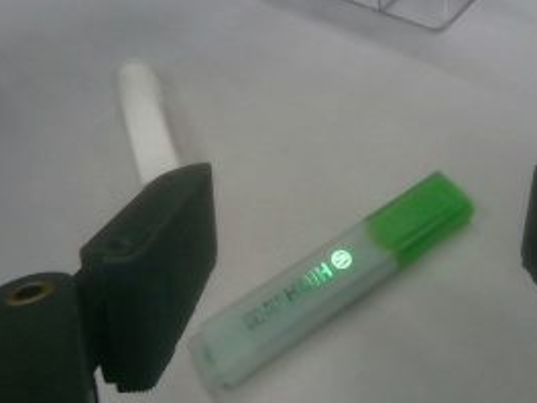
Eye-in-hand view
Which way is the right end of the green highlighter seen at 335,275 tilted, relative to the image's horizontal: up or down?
Up
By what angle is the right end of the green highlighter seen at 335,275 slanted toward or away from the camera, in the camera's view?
Away from the camera by 7 deg
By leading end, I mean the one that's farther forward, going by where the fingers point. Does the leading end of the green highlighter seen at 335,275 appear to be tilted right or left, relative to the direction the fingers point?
Right
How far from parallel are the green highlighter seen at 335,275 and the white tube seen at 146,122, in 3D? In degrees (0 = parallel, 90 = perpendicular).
80 deg
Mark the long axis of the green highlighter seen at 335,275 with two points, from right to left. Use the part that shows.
462,189 and 196,369
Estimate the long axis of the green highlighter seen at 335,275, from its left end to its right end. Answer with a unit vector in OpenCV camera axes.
(0.85, -0.52, 0.07)
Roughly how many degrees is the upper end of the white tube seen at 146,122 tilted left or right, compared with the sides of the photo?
Left by 12 deg
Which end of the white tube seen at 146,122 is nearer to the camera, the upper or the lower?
The lower end
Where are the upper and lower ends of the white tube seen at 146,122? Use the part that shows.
133,61 and 159,181
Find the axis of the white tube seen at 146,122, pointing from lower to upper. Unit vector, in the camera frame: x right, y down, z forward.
(-0.31, -0.76, 0.57)
